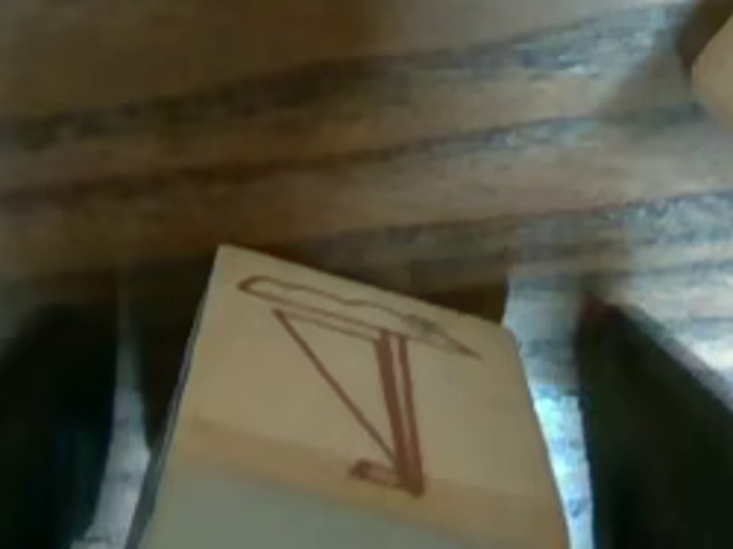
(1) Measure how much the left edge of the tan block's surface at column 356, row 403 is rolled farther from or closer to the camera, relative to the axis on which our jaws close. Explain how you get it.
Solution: Normal (right, down, forward): [0.32, -0.81, -0.49]
Line between the fingertips: [1.00, 0.00, 0.05]
Result: 17° closer to the camera
